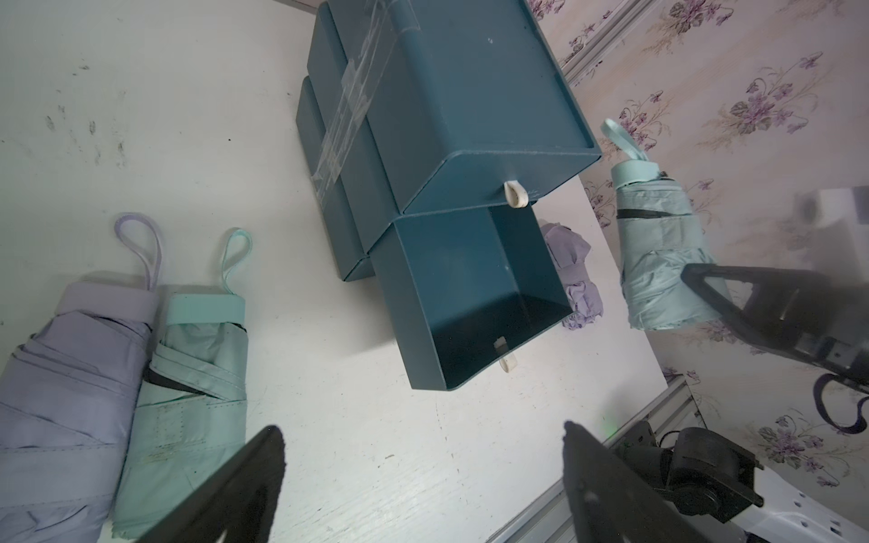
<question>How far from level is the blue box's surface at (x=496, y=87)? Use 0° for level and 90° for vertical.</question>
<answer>1°</answer>
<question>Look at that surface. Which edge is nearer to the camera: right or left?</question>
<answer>left</answer>
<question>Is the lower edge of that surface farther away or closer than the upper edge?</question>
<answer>closer</answer>
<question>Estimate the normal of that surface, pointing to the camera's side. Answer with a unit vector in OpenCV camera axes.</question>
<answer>(0.52, -0.35, -0.78)</answer>
